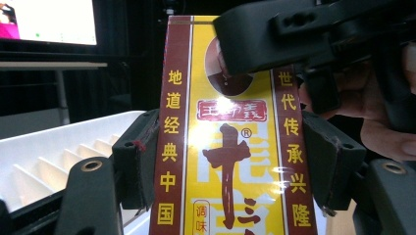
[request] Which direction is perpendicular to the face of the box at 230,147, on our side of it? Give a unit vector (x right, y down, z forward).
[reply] [-0.01, -0.31, -0.95]
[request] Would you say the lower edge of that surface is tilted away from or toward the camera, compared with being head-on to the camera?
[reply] Toward
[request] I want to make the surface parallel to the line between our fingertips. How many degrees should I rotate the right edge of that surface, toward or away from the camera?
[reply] Turn it away from the camera by 1 deg
